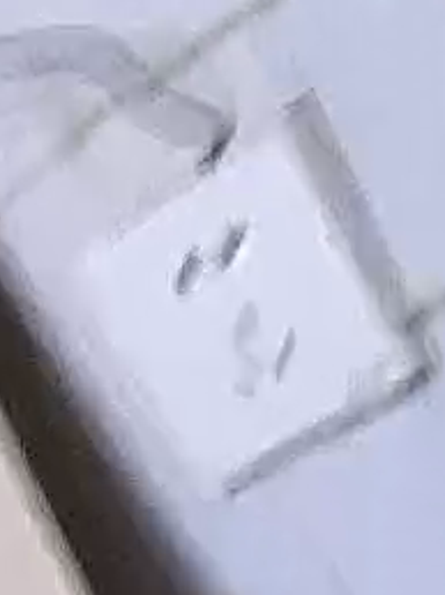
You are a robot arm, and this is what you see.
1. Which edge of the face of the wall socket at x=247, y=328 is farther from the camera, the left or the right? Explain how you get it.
Normal (right, down, forward): (-0.53, 0.33, -0.78)
Result: left
